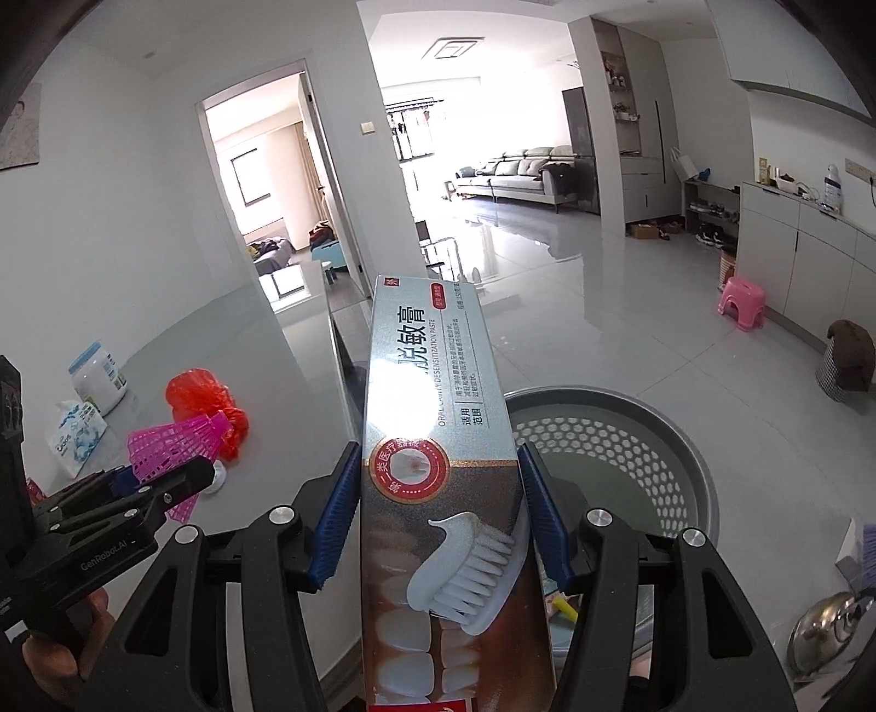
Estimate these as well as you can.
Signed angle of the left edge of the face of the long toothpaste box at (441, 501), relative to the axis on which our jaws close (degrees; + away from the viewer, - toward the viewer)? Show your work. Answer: Normal (right, down, forward): (0.05, -0.64, -0.77)
Line between the fingertips: (1.00, 0.00, 0.00)
Result: -3
